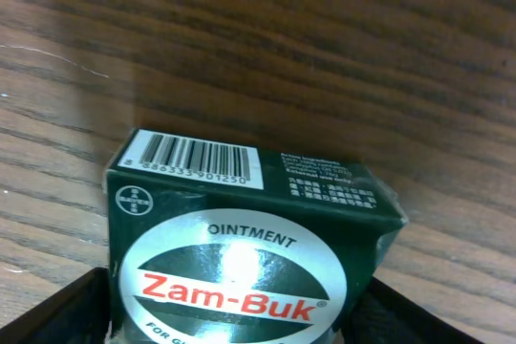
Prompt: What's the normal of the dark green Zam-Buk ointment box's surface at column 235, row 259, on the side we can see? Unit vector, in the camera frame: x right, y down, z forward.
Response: x=0.08, y=0.41, z=-0.91

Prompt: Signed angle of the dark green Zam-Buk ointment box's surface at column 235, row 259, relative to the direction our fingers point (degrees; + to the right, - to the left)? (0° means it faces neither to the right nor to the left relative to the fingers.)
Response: -2

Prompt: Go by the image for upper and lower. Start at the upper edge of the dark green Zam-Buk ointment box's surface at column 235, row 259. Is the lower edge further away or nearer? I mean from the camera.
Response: further away

